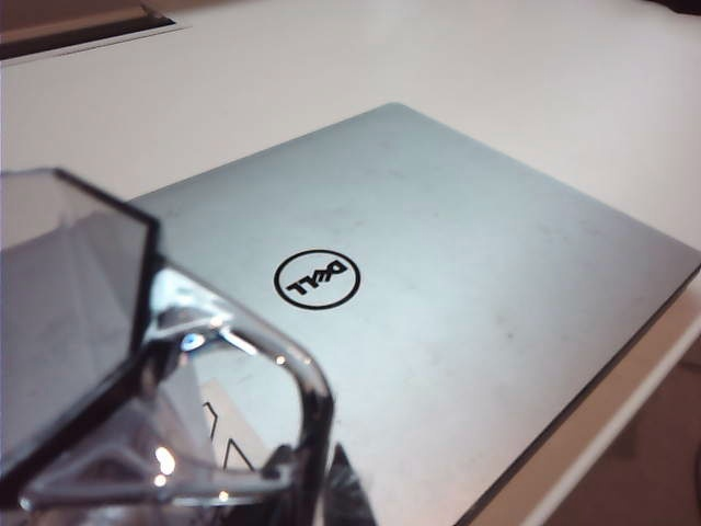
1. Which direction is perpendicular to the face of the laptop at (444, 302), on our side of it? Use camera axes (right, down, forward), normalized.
x=0.01, y=-0.74, z=-0.67
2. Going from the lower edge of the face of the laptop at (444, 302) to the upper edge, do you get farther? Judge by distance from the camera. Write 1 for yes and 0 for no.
1
